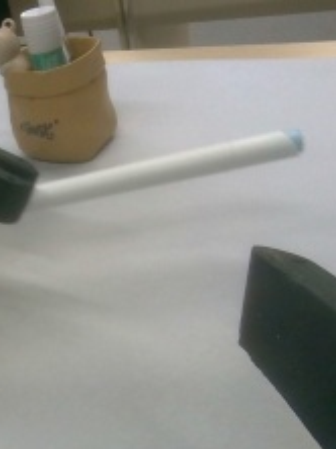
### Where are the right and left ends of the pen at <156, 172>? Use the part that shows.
<303, 141> and <27, 199>

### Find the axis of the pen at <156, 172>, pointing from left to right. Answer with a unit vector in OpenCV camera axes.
x=0.98, y=-0.18, z=-0.01

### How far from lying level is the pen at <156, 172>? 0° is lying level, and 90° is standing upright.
3 degrees

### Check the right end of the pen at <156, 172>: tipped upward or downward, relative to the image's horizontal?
upward

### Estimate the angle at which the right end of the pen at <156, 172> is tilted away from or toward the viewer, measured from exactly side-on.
1 degree toward the viewer

